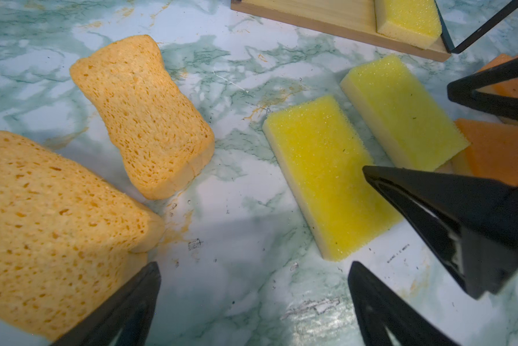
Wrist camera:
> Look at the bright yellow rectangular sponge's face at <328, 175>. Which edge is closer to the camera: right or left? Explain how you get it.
Normal (right, down, forward): [0.20, -0.31, -0.93]
Result: The left edge
